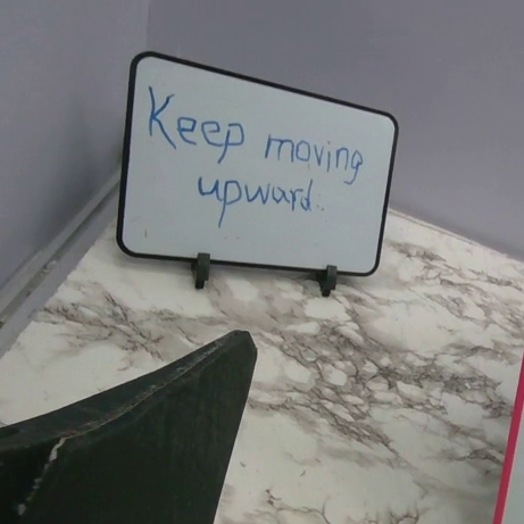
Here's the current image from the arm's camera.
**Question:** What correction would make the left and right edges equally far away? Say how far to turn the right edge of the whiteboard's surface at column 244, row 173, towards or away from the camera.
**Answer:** turn it 8° towards the camera

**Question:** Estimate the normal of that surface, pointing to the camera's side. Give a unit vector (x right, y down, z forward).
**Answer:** [0.16, 0.16, -0.97]

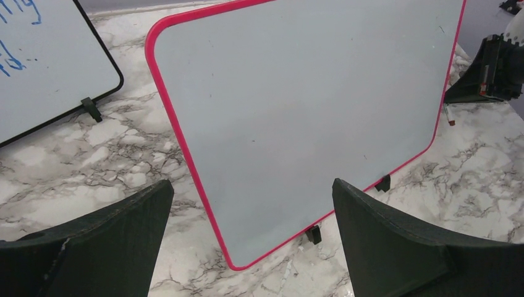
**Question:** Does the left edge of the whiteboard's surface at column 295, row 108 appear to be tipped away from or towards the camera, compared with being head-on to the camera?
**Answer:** towards

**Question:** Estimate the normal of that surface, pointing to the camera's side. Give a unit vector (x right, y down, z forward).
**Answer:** [0.52, 0.40, -0.76]

